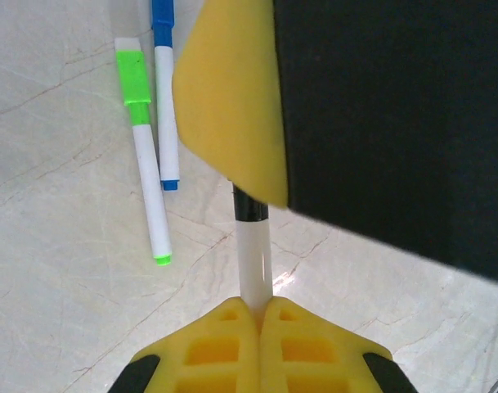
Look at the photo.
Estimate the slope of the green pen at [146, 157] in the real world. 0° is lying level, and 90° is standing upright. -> 2°
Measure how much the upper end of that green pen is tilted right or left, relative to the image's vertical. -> left by 9°
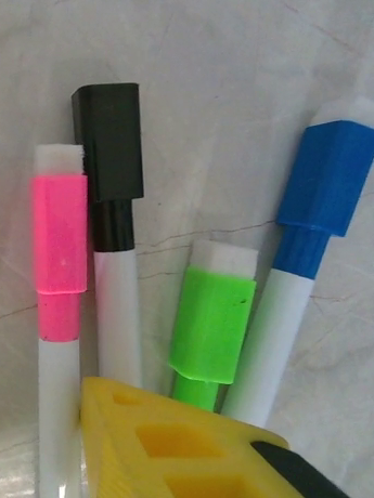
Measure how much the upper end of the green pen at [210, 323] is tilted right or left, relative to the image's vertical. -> right by 12°
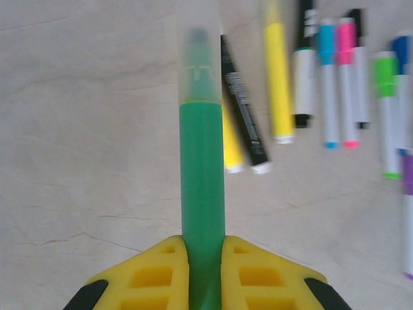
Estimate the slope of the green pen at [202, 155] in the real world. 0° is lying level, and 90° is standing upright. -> 0°
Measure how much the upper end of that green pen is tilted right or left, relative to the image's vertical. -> left by 1°
